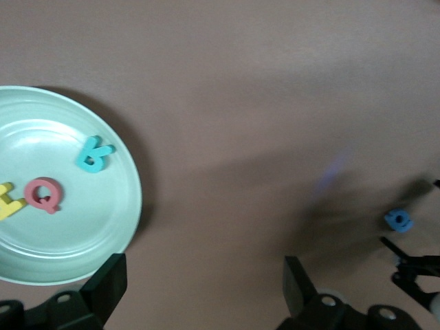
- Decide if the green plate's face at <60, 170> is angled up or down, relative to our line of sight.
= Down.
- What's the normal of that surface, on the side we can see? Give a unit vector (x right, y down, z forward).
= x=0.09, y=0.24, z=-0.97
